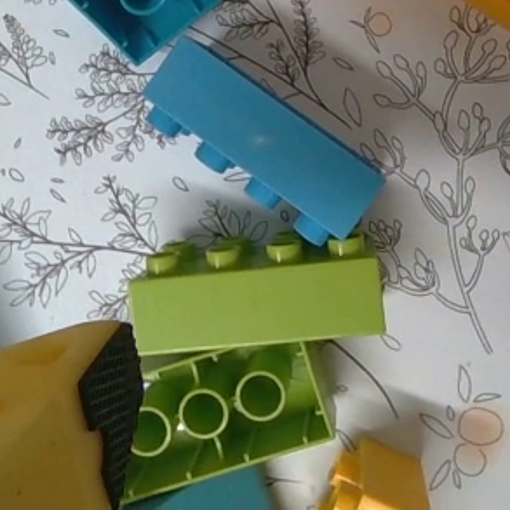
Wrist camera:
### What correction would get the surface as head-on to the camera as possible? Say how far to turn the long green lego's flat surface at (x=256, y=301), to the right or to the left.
Turn it right by 7 degrees

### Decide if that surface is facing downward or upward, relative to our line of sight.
Down

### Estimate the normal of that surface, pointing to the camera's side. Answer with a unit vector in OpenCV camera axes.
(-0.13, 0.19, -0.97)

